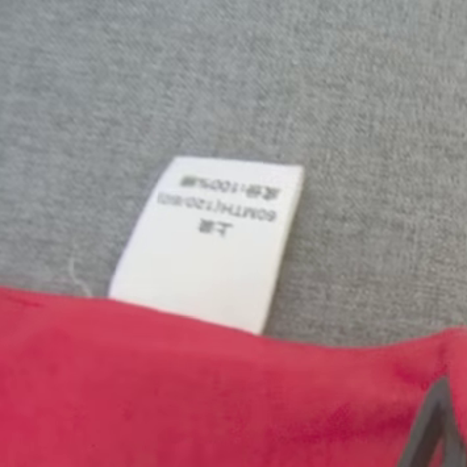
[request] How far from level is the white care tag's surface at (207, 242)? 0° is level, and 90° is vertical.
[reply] 6 degrees
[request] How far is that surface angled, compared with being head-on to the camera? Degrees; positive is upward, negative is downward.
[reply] 26
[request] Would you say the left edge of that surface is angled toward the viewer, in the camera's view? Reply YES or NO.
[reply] NO
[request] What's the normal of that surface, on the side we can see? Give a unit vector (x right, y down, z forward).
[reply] [-0.25, -0.44, -0.87]
